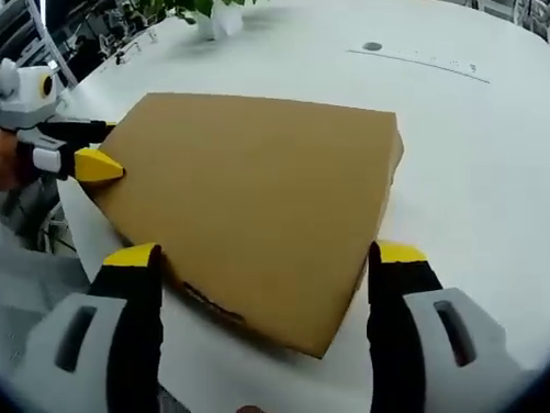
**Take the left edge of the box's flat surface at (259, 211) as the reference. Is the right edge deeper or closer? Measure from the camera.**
Closer

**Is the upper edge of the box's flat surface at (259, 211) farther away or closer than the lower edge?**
Farther away

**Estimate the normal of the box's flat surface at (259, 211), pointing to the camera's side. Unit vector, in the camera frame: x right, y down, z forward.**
[-0.26, -0.44, -0.86]

